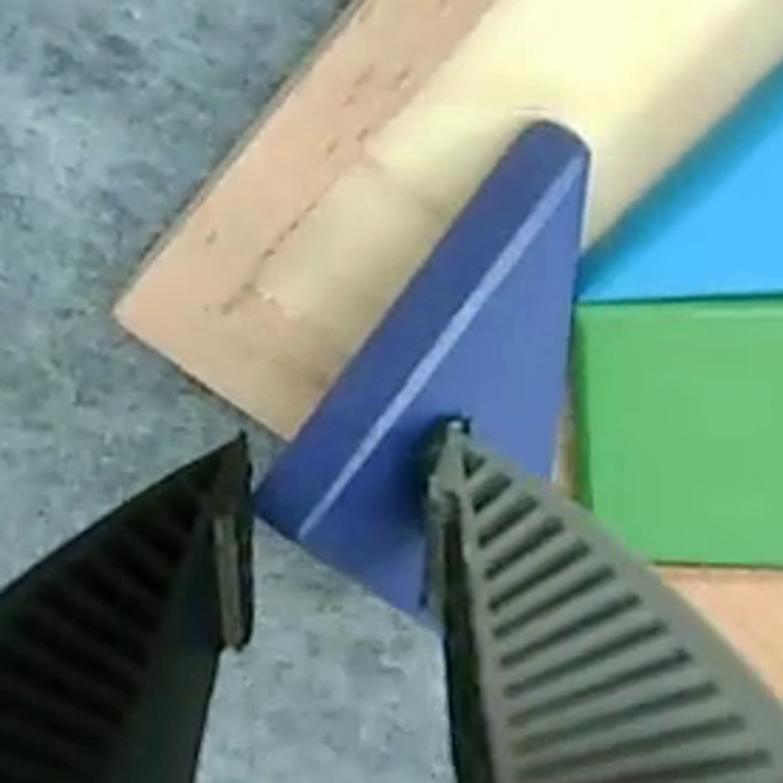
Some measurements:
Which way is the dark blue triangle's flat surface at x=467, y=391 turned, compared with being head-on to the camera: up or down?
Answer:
down
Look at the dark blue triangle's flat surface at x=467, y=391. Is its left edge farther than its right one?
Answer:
no
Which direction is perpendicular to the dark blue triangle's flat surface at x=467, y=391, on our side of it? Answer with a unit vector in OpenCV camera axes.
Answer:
[0.57, 0.47, -0.67]
